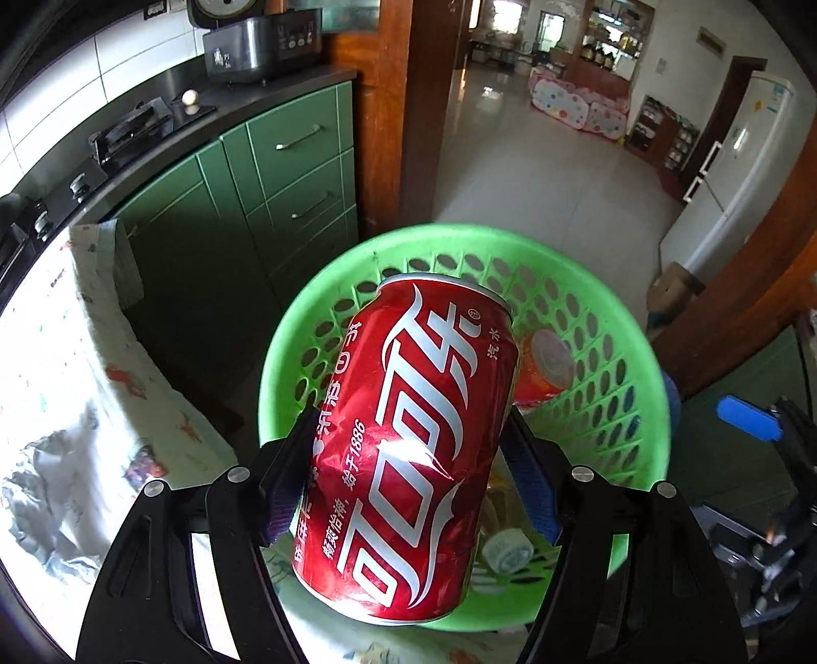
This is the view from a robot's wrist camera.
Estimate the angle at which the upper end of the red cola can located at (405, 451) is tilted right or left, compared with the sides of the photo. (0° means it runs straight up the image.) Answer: 14° right.
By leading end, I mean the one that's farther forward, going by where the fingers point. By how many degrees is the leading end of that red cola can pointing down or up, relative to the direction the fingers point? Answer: 55° up.
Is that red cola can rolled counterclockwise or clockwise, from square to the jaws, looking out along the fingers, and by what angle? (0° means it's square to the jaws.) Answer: 16° clockwise.
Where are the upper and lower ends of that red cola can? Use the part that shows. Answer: (445, 276) and (361, 620)
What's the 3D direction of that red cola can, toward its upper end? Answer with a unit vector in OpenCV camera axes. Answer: x=0.23, y=-0.92, z=0.32
